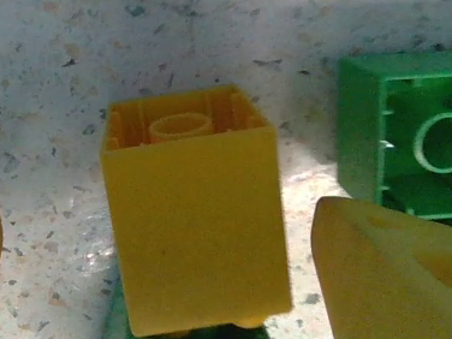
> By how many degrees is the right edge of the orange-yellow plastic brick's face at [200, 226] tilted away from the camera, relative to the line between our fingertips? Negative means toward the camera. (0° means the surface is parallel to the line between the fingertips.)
3
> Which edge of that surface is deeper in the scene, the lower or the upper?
Lower.
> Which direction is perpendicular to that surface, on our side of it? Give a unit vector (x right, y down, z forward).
(0.19, 0.40, -0.90)
